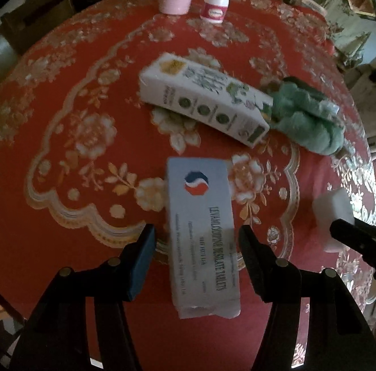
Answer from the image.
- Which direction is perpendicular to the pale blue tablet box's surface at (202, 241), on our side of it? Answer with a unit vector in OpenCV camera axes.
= x=0.10, y=-0.31, z=-0.95
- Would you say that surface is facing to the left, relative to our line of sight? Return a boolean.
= false
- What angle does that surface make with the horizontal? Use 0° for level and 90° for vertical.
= 3 degrees
